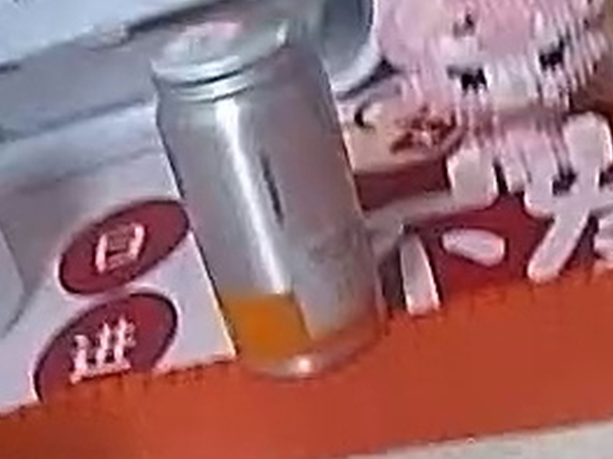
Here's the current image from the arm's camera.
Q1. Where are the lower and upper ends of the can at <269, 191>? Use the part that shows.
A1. <325, 368> and <217, 14>

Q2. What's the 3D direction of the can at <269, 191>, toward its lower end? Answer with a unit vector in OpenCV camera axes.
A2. x=0.28, y=0.87, z=0.40

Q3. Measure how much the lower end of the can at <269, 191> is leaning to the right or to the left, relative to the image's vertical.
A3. to the right by 17 deg

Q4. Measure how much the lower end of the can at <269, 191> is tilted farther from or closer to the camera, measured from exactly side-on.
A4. farther from the camera by 22 deg

